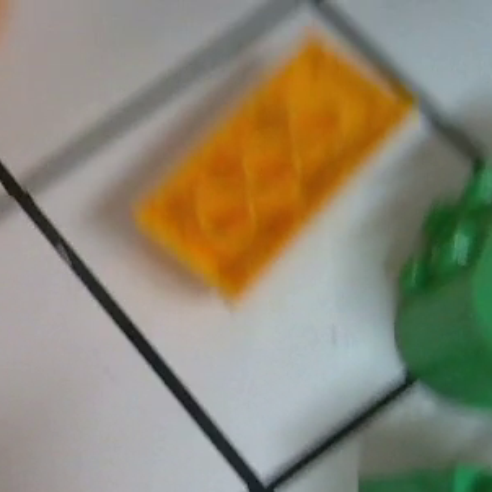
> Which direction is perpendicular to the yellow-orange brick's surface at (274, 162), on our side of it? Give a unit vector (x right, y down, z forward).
x=0.28, y=-0.36, z=-0.89
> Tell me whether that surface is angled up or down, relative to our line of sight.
up
